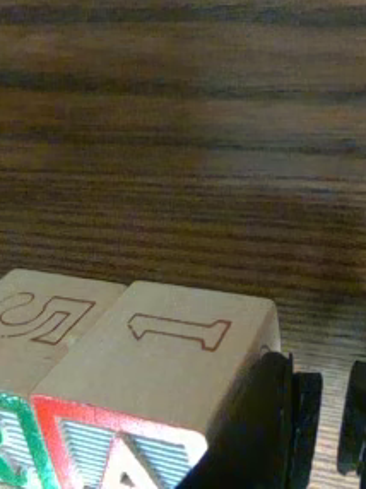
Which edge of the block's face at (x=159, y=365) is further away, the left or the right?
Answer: the left edge
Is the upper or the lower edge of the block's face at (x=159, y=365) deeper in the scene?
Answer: the upper edge
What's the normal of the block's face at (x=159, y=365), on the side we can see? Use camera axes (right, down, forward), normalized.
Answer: [-0.18, -0.82, -0.55]
